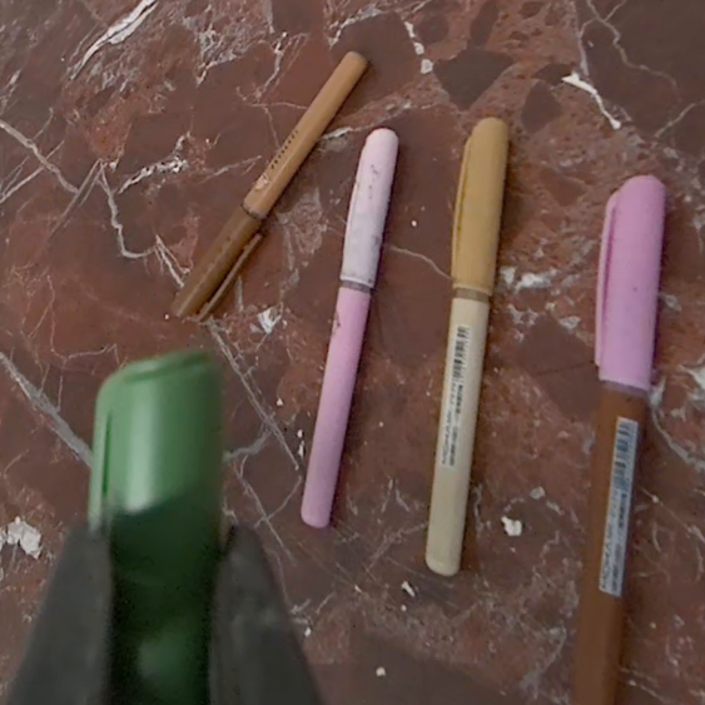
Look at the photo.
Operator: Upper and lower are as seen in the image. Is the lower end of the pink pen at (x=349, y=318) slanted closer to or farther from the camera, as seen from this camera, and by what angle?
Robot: closer by 2 degrees
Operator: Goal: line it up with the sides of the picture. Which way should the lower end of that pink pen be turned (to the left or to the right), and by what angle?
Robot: turn it right by 10 degrees
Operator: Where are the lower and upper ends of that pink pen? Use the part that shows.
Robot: (x=314, y=527) and (x=381, y=127)
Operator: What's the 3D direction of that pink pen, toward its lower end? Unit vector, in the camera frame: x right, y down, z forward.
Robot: [-0.21, 0.98, -0.01]
